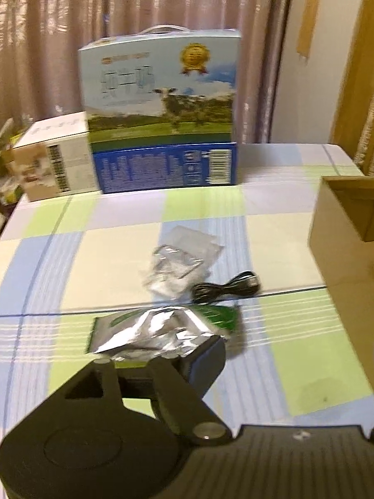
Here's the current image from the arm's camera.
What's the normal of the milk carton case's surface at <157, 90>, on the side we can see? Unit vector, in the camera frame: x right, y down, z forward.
(0.00, 0.69, -0.72)
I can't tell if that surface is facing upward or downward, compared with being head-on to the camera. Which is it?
Down
